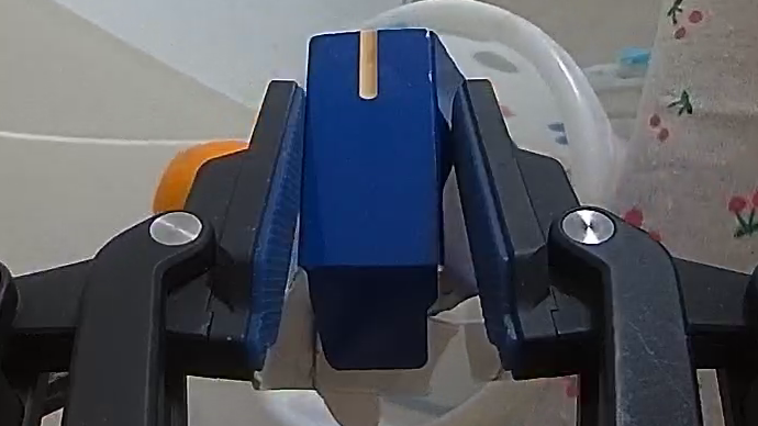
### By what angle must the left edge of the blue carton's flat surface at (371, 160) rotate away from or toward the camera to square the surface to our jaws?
turn it toward the camera by 3 degrees

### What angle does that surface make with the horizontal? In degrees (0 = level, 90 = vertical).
41 degrees

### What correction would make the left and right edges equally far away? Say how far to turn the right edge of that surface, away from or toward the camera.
turn it away from the camera by 4 degrees

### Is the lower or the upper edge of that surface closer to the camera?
the lower edge

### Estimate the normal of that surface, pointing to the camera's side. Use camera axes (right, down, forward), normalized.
[-0.06, -0.38, -0.92]

